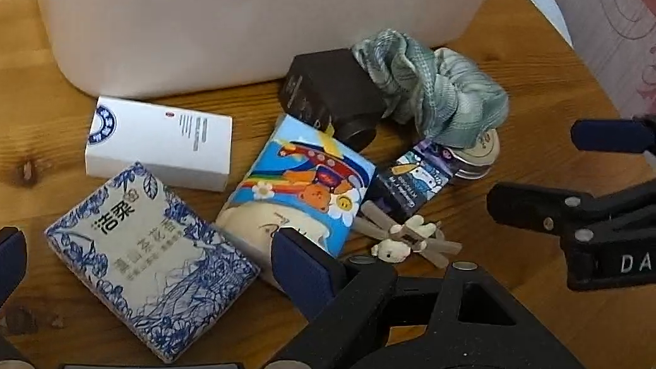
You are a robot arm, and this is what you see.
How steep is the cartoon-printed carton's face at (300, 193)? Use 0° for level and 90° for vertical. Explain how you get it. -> Normal (right, down, forward): x=0.35, y=-0.51, z=-0.78
Up: x=0.37, y=-0.51, z=-0.78
Result: 1°
